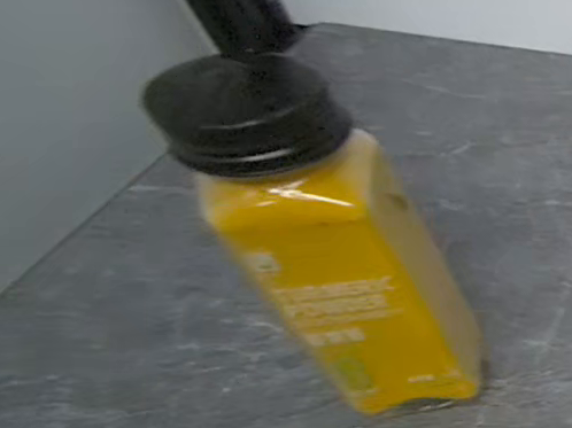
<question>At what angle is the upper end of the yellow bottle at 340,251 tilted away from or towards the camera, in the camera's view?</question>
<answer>27 degrees towards</answer>
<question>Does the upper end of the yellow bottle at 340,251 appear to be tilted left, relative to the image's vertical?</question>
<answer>Yes</answer>
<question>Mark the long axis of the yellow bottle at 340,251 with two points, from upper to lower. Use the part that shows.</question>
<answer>216,55 and 440,410</answer>
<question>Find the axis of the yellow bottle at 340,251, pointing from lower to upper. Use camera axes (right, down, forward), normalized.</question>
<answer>x=-0.38, y=-0.83, z=-0.42</answer>
